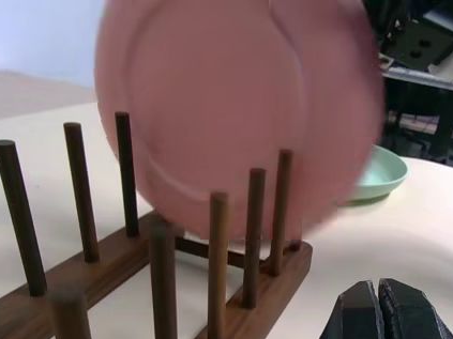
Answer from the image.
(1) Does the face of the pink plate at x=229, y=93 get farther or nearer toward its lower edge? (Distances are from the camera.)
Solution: Farther.
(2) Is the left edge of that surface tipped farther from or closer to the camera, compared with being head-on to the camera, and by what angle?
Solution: Farther from the camera by 29 degrees.
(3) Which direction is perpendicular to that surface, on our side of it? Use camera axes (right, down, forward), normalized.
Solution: [-0.49, 0.28, -0.82]
